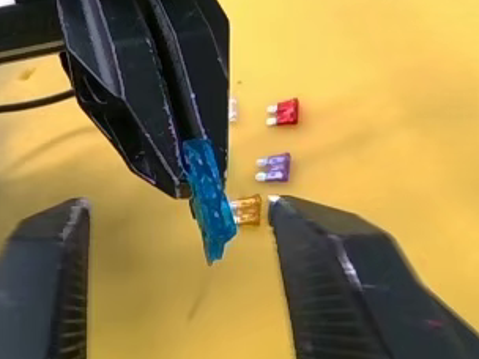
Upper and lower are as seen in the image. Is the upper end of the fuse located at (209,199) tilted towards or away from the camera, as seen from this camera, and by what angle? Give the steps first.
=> Ends: upper (195,139); lower (224,259)
Axis, lower to upper (right, down, forward): (-0.24, -0.95, 0.19)
Result: away by 10°
